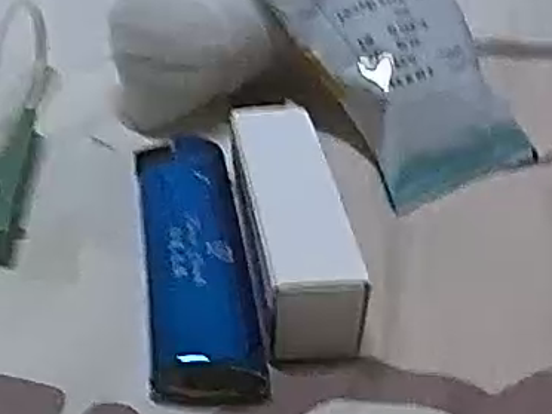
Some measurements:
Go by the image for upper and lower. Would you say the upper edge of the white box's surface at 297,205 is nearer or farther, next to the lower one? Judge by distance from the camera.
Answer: farther
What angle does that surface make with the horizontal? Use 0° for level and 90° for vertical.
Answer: 6°
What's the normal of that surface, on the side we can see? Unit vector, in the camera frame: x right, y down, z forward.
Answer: x=0.03, y=-0.81, z=-0.58
